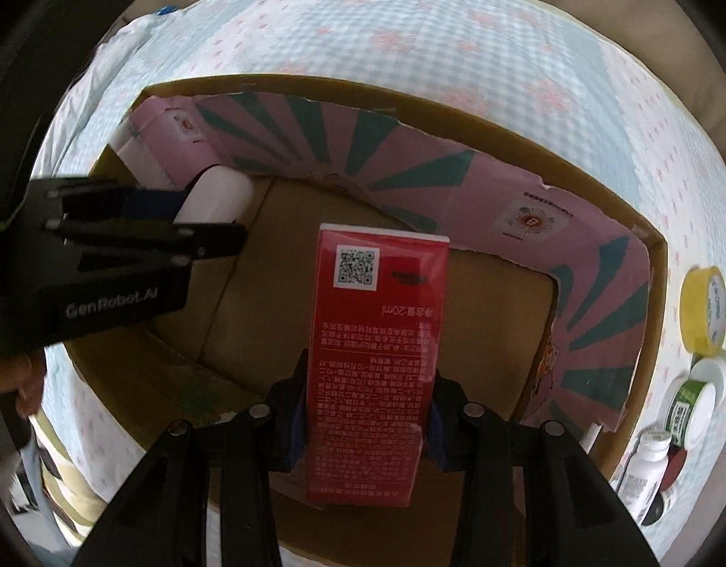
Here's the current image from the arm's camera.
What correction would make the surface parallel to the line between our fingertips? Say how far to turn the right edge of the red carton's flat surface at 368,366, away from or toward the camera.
Turn it 1 degree toward the camera
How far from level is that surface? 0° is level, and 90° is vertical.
11 degrees
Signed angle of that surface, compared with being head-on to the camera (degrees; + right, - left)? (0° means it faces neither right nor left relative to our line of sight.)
1
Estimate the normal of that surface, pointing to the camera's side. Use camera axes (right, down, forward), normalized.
(0.01, -0.01, -1.00)
